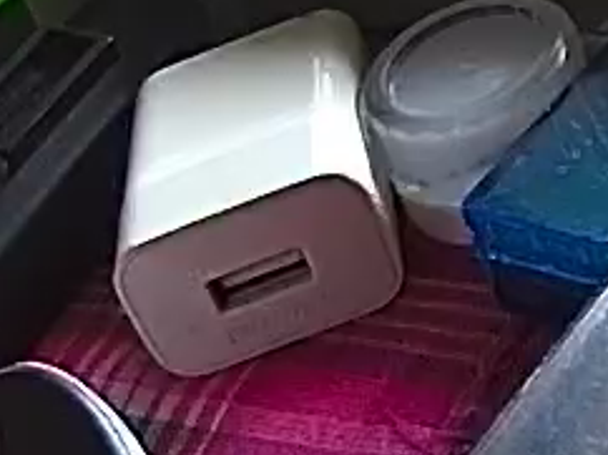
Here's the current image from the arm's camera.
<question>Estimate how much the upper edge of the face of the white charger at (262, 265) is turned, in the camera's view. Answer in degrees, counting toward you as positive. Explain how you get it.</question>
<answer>Normal (right, down, forward): [-0.05, 0.54, -0.84]
Result: 34</answer>
